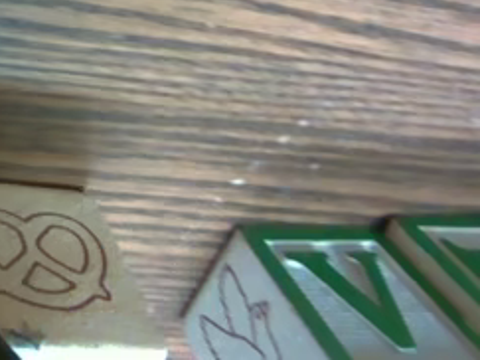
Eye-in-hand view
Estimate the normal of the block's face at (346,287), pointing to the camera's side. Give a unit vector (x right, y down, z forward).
[0.43, -0.69, -0.58]
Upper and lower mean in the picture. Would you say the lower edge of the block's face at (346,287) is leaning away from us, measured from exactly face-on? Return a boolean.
false
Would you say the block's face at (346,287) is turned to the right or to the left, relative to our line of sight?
right
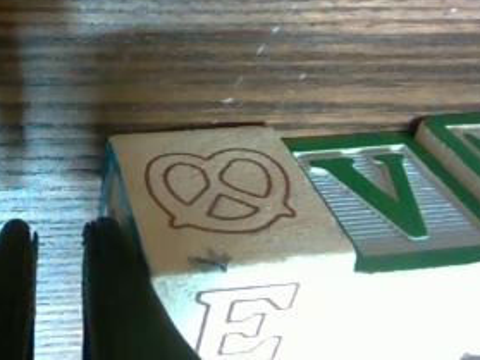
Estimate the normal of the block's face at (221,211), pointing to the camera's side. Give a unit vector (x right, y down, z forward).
[0.22, -0.68, -0.70]
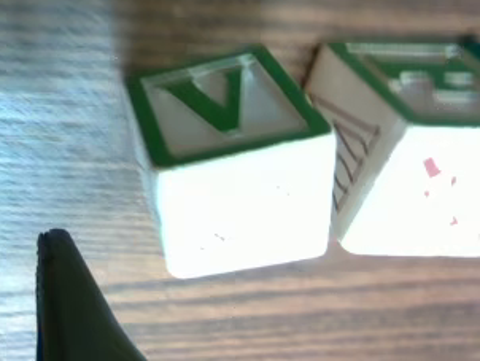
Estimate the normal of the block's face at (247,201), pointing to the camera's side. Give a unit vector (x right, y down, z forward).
[0.35, 0.55, -0.76]
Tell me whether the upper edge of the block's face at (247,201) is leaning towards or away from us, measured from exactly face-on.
towards
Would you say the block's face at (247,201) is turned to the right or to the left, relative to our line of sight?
right
